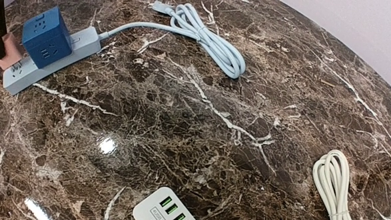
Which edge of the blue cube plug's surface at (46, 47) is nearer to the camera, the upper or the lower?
The upper edge
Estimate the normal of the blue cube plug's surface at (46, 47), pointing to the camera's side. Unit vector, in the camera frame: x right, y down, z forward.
(0.42, 0.80, -0.42)
